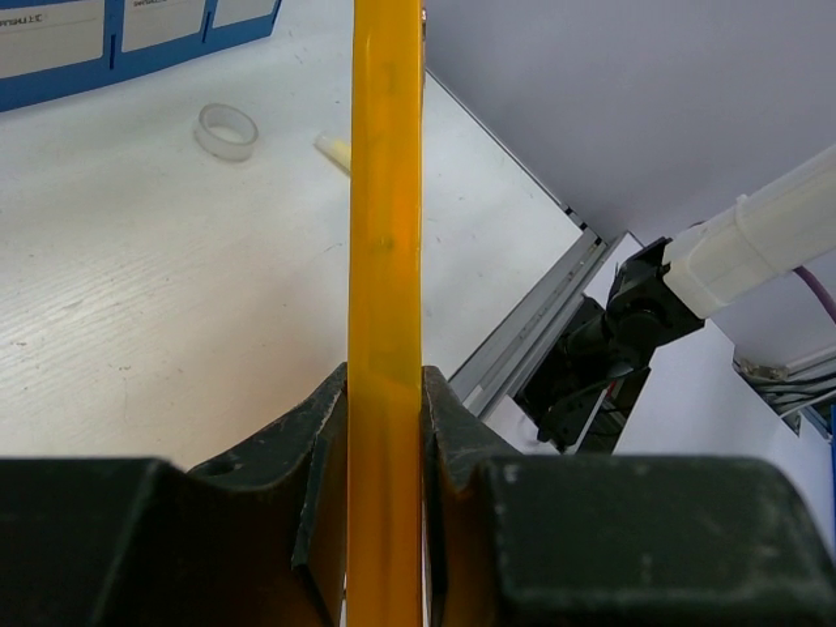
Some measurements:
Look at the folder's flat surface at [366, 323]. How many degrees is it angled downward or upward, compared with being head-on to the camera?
4° up.

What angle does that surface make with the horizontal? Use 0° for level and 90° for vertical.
43°.

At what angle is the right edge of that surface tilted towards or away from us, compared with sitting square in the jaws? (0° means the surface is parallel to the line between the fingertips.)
4° towards.

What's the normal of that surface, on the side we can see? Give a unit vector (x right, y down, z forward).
[-0.06, -0.08, -0.99]

